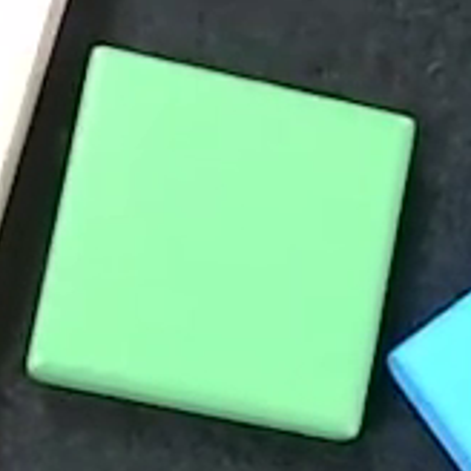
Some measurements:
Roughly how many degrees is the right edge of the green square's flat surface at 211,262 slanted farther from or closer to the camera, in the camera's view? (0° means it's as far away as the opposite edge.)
farther from the camera by 3°
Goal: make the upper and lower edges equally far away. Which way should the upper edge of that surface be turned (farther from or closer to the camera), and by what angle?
turn it closer to the camera by 9°
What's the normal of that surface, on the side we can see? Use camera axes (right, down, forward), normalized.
[0.07, -0.18, -0.98]
